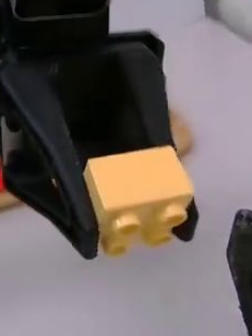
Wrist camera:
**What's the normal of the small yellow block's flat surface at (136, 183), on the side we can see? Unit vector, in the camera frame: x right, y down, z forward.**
(0.23, -0.49, -0.84)

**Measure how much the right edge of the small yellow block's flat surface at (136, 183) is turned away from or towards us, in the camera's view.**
away by 16°

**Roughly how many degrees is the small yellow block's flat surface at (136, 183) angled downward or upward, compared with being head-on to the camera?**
up by 28°

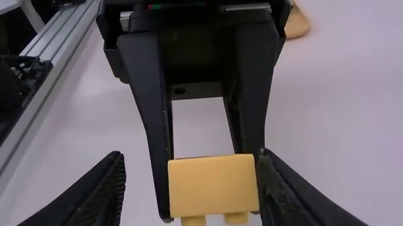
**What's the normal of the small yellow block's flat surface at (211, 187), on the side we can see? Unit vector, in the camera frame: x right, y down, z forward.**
(0.03, -0.08, -1.00)

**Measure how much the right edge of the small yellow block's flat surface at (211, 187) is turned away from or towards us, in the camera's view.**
away by 4°

